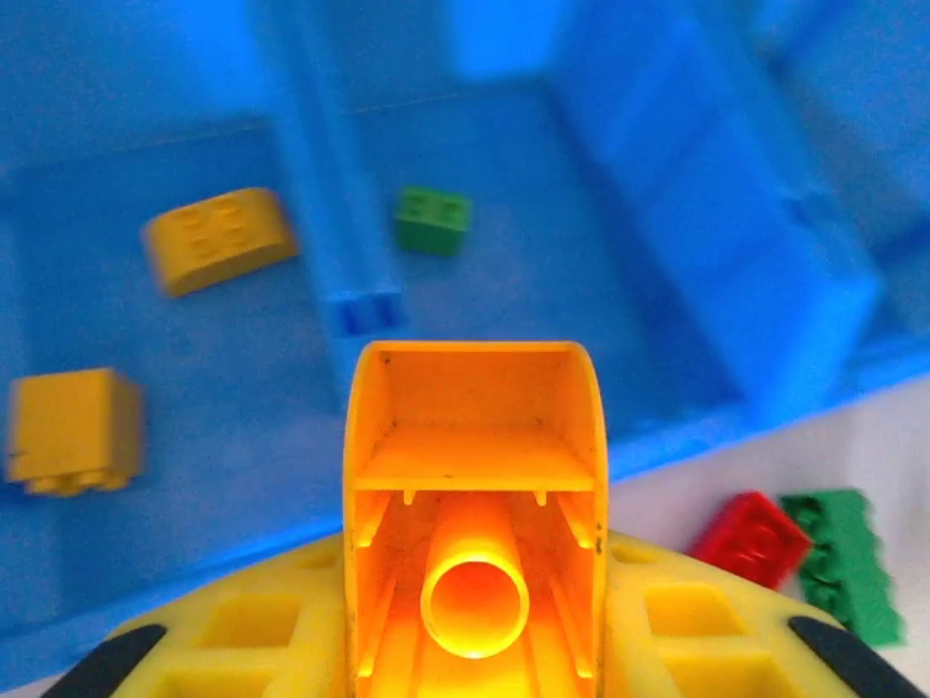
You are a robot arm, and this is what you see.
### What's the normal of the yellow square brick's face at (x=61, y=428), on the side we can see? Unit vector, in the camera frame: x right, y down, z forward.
x=0.17, y=-0.26, z=-0.95

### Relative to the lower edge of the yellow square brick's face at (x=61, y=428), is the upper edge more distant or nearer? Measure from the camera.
More distant

